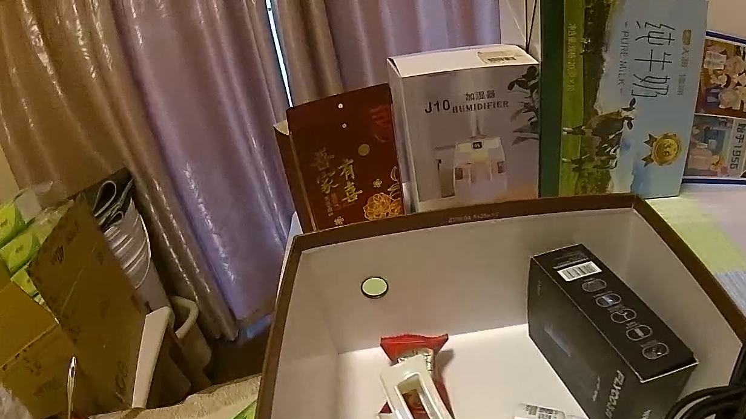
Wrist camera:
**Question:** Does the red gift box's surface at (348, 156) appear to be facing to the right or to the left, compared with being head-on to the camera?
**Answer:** right

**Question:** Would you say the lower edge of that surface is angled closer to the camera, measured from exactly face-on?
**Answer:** no

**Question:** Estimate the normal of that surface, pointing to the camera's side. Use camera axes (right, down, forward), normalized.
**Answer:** (0.34, 0.34, -0.88)

